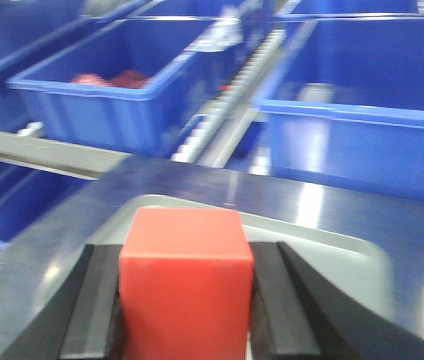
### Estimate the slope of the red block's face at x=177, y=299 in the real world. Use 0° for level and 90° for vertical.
80°

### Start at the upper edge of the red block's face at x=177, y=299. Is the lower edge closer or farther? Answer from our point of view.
farther

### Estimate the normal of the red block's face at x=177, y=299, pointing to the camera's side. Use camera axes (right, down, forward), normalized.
[0.15, 0.35, -0.92]

